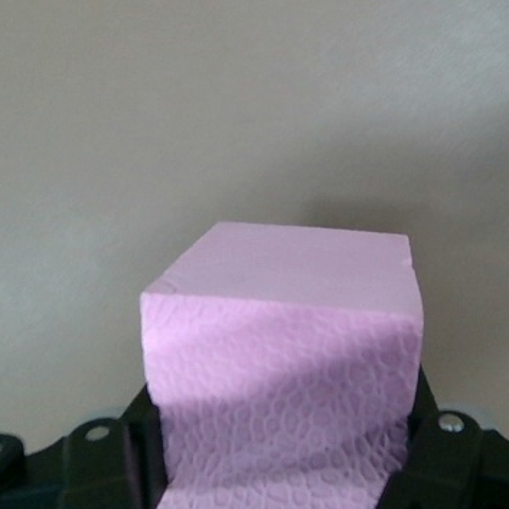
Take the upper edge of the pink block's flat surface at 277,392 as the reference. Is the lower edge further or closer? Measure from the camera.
further
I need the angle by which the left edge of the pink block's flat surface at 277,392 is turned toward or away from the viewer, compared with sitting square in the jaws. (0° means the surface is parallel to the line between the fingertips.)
away by 3 degrees
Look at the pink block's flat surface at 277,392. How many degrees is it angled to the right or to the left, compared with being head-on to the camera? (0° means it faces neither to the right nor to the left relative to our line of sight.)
left by 8 degrees
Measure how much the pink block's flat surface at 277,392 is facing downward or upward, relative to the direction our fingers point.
down by 3 degrees
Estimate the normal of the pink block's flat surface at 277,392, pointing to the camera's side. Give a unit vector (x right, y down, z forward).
(-0.16, 0.31, -0.94)
